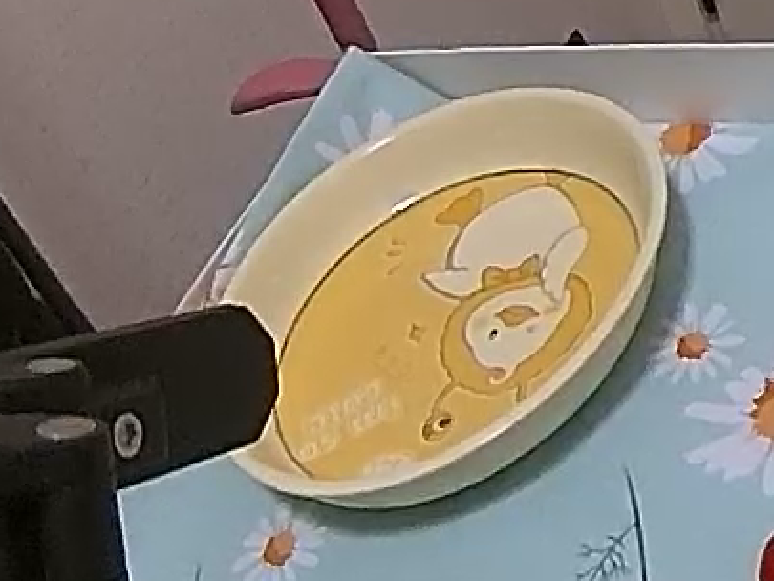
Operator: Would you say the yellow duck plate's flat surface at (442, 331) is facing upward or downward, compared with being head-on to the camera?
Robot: upward
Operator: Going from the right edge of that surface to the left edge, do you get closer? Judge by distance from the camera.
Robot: no
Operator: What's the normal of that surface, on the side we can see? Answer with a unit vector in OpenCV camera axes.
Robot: [-0.45, -0.70, -0.56]
